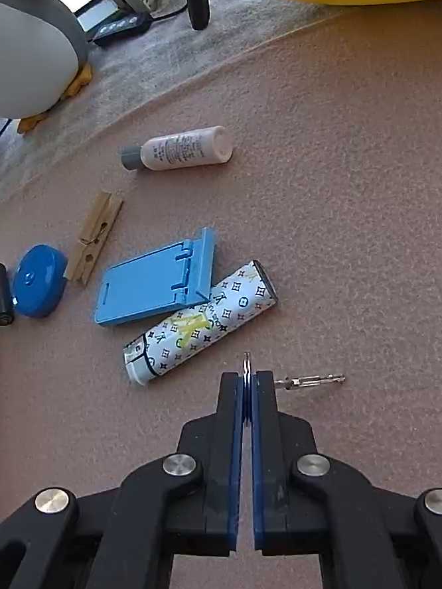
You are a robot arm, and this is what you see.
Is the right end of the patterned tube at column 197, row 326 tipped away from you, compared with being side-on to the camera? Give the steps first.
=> Ends: right column 269, row 277; left column 125, row 374
Axis, left to right (right, down, forward): (0.79, -0.54, -0.29)
Result: no
